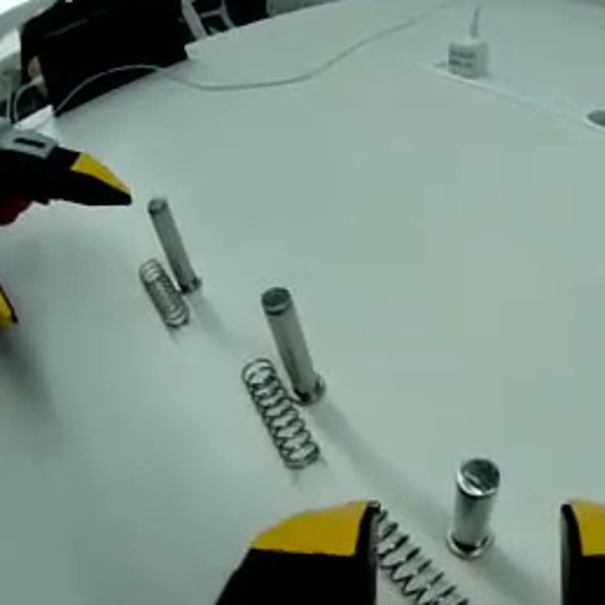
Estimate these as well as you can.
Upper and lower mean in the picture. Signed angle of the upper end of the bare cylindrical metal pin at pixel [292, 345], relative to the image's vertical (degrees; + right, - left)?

-19

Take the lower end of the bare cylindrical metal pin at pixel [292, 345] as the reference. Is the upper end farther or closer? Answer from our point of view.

Closer

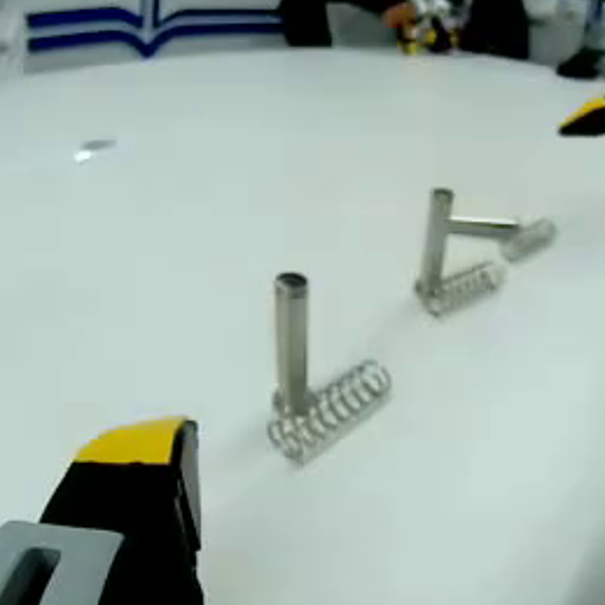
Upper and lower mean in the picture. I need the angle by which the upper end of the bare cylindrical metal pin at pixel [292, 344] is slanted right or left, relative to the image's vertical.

0 deg

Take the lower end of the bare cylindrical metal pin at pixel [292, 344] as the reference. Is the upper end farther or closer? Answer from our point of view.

Closer

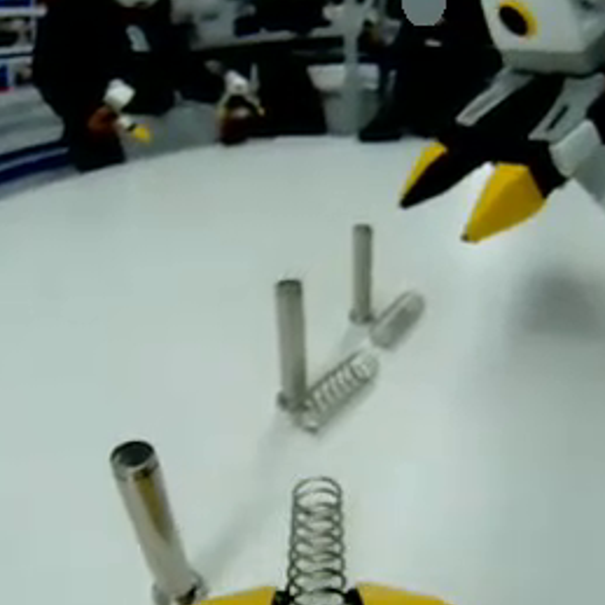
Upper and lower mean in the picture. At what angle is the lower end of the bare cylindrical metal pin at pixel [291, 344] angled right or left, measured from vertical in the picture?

3 deg right

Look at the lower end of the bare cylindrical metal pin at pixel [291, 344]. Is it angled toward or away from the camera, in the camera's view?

Away from the camera

